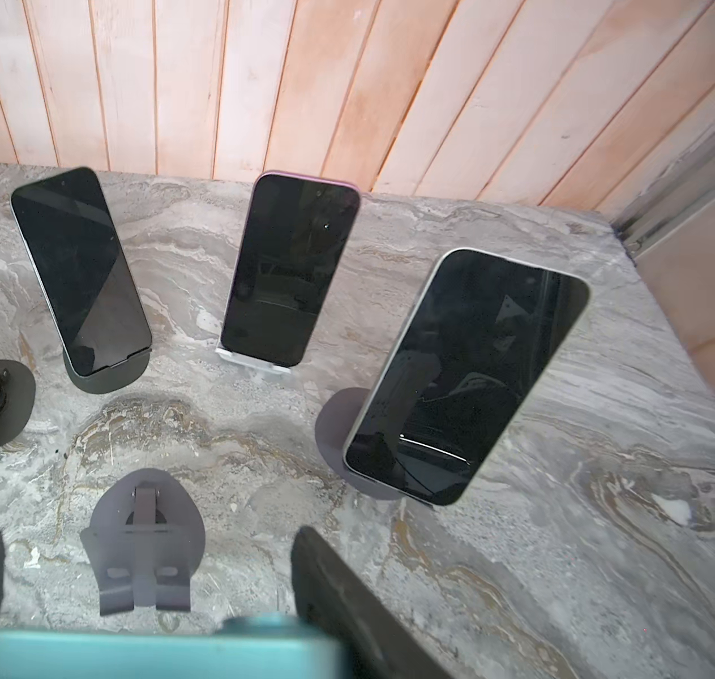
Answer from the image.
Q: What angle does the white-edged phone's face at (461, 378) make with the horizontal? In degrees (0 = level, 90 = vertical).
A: 52 degrees
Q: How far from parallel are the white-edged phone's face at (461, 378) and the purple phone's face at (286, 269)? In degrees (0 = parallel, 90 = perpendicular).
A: 17 degrees
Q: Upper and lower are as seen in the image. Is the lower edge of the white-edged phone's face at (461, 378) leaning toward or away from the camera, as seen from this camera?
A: away
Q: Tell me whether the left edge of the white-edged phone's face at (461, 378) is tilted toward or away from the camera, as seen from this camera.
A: toward
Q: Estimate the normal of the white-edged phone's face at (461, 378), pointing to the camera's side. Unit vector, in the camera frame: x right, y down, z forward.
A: [0.13, 0.28, -0.95]
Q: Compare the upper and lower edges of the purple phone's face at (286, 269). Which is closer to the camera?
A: upper
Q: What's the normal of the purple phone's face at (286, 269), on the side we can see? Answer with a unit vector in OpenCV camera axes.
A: [0.10, 0.55, -0.83]
